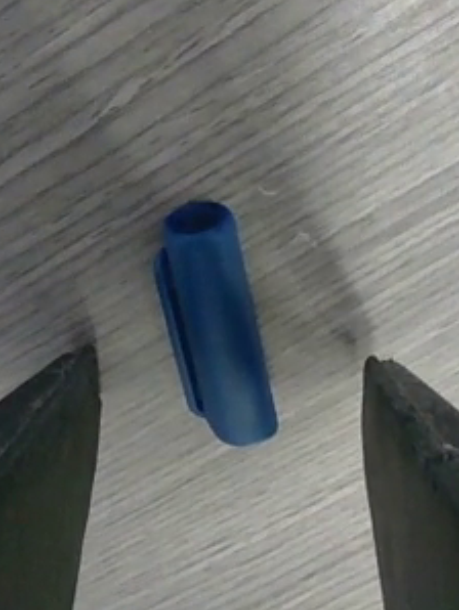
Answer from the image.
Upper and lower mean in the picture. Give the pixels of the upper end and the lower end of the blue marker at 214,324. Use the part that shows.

190,203 and 239,447

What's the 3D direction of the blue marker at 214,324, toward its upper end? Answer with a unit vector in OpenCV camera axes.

(-0.16, -0.84, -0.52)

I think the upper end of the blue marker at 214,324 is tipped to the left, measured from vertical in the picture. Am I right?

Yep.

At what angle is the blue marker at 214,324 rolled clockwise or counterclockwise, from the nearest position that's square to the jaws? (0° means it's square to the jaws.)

CCW by 9 degrees.

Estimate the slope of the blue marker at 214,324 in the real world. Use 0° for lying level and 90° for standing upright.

4 degrees.

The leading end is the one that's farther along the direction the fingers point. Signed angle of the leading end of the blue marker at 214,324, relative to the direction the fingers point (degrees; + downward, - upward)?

-69

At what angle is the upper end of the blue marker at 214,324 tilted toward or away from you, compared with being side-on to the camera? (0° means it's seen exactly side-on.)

Toward by 33 degrees.

